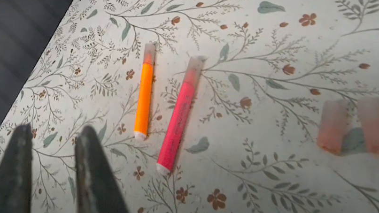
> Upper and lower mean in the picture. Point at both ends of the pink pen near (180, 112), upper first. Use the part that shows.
(198, 56) and (162, 174)
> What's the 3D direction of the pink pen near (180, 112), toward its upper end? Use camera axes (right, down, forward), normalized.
x=0.34, y=-0.88, z=0.33
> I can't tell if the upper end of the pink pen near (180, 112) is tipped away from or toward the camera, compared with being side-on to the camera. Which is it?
Away.
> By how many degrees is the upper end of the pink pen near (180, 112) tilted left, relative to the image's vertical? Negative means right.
-17
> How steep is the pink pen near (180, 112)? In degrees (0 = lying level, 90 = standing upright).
0 degrees.
